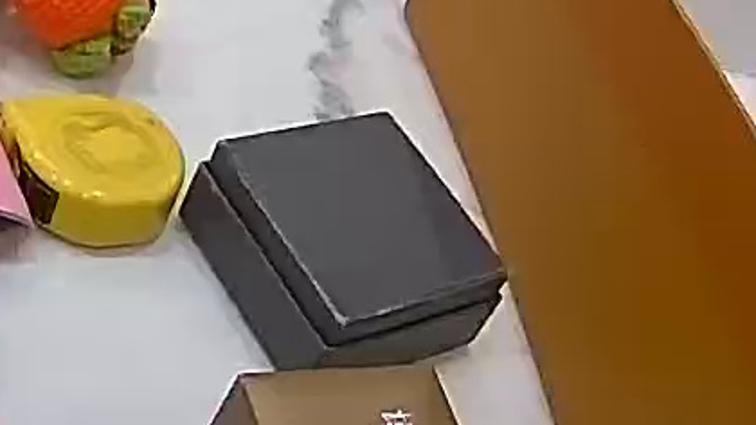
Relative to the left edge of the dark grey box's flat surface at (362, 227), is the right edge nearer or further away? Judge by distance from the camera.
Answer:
further away
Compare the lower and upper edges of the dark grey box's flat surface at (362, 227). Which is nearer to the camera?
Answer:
the lower edge
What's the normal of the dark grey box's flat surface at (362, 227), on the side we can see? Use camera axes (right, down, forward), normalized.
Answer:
x=0.40, y=-0.68, z=-0.61
